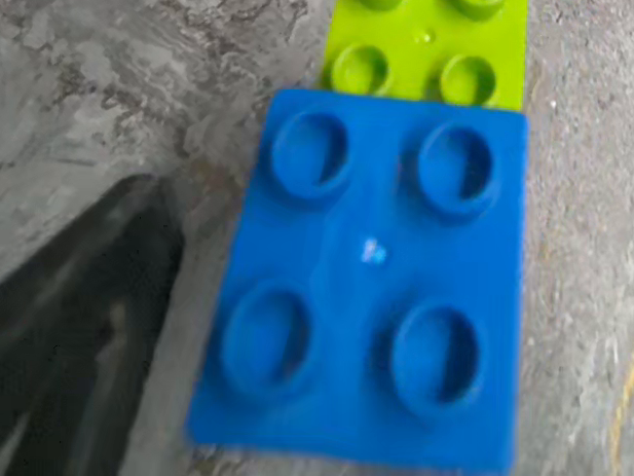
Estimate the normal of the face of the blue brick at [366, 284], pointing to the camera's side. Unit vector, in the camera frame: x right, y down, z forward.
(-0.15, -0.16, -0.98)
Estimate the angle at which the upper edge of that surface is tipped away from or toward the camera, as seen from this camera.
away from the camera by 6 degrees
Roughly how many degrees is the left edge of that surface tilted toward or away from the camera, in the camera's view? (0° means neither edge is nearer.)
away from the camera by 5 degrees
